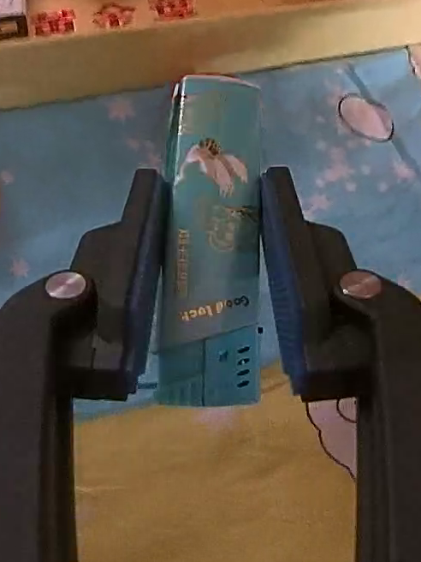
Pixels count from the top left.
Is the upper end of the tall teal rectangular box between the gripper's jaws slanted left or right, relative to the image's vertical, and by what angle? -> Right by 2 deg
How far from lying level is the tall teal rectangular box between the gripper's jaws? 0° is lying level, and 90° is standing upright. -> 12 deg
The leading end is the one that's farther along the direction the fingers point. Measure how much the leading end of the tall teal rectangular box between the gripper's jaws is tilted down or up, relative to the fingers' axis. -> Up by 38 deg
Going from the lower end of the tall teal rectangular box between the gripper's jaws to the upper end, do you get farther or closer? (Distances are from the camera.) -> Farther
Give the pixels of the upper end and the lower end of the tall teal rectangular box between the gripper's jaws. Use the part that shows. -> (219, 75) and (207, 407)
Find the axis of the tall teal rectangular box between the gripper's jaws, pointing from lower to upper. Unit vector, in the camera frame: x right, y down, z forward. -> x=0.04, y=-0.98, z=0.19
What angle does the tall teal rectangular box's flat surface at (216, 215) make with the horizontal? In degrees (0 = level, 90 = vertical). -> 11 deg
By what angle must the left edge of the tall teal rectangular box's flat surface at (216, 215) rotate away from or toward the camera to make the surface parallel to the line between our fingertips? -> Turn it away from the camera by 8 deg
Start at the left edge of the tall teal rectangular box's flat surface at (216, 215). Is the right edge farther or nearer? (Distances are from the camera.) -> Farther
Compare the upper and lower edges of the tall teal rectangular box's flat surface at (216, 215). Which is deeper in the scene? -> Upper
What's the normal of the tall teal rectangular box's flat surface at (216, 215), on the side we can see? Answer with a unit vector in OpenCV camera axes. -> x=0.15, y=-0.19, z=-0.97
